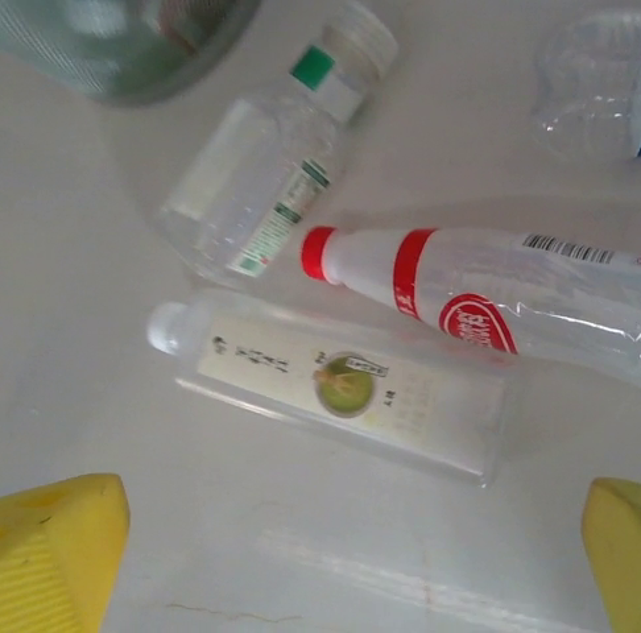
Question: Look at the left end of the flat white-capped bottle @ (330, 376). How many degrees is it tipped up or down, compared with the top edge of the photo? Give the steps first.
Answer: Ends: left (149, 320); right (511, 432)
Result: Up by 17°

